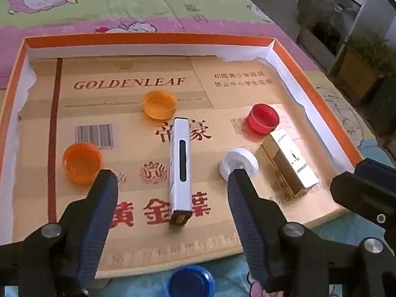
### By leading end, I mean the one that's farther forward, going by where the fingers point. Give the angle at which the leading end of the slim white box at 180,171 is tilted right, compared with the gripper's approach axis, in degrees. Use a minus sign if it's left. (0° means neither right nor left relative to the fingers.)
1

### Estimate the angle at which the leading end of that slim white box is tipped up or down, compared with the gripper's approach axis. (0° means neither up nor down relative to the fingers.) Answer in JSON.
{"direction": "up", "degrees": 31}

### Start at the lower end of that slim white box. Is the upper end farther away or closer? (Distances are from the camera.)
Farther away

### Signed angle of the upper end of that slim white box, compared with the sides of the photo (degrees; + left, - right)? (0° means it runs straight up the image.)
0

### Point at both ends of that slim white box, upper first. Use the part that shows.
180,117 and 180,225

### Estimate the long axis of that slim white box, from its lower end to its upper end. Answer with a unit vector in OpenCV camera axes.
x=-0.04, y=-0.83, z=0.56

